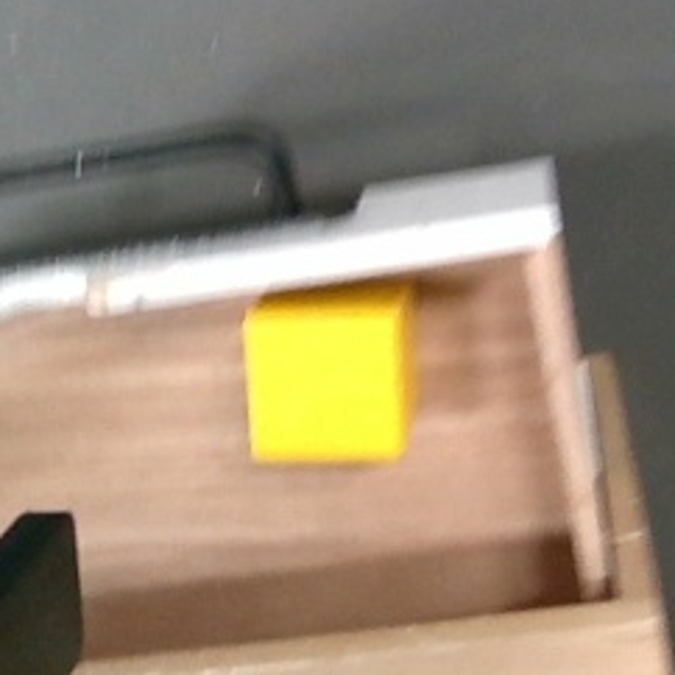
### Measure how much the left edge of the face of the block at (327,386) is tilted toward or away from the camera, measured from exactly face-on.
away from the camera by 11°

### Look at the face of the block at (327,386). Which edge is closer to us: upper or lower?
the upper edge

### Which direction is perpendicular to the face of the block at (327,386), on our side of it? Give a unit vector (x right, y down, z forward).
[-0.17, 0.32, -0.93]

